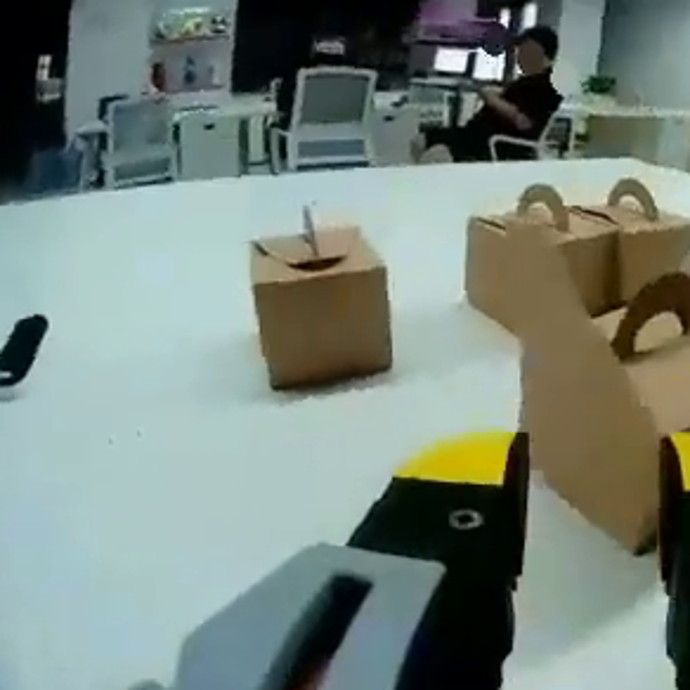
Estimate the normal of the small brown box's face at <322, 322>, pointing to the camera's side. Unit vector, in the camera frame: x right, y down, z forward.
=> x=0.22, y=0.48, z=-0.85
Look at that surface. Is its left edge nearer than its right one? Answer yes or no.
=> yes
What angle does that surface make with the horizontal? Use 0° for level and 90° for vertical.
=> 89 degrees
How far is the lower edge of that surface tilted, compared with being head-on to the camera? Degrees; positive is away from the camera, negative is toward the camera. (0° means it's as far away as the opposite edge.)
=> 27
